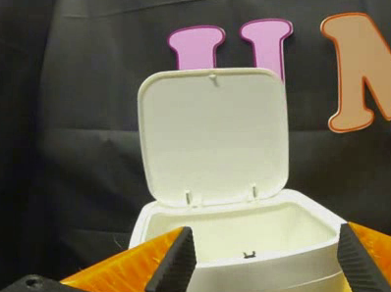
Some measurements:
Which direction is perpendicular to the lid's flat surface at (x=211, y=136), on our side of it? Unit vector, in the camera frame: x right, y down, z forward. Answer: [0.08, 0.27, -0.96]
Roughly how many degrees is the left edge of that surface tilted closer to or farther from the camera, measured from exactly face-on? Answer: closer by 8°
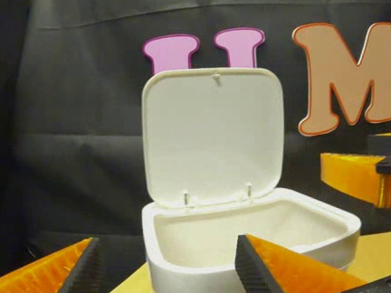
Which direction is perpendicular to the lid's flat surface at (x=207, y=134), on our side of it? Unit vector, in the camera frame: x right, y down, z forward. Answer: [0.25, 0.24, -0.94]
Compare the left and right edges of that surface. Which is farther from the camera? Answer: right
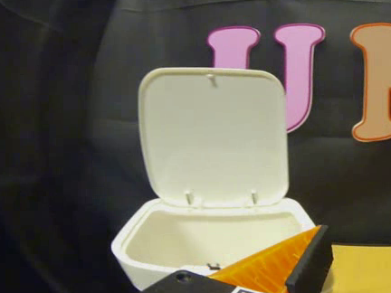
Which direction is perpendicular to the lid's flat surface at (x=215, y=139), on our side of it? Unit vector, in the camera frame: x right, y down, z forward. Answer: [-0.14, 0.28, -0.95]
